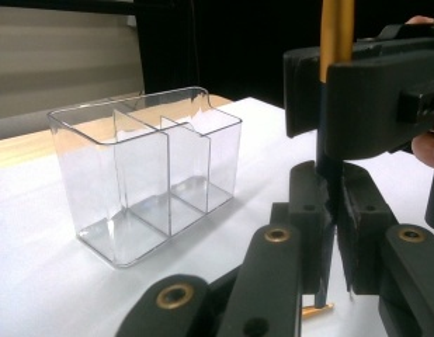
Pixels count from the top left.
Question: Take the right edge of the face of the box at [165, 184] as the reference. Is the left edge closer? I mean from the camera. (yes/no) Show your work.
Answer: Normal (right, down, forward): [0.71, 0.41, -0.57]
Result: yes

